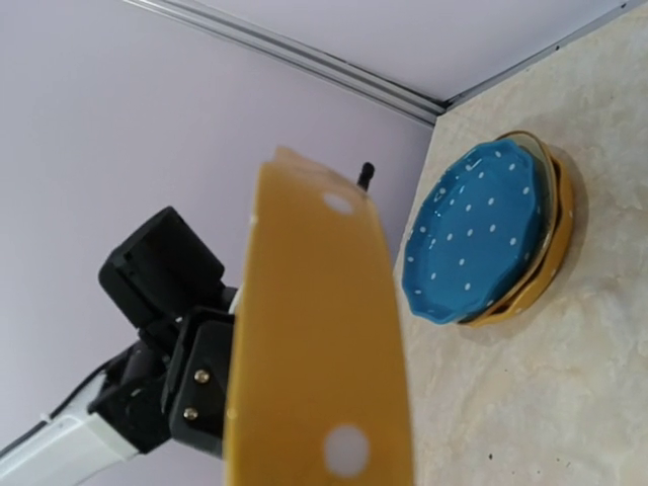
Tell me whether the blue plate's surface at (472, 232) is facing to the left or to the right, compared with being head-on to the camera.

To the left.

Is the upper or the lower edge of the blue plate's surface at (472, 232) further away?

The upper edge.

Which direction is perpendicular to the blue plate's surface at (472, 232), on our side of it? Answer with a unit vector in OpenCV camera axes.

(-0.87, -0.37, -0.34)

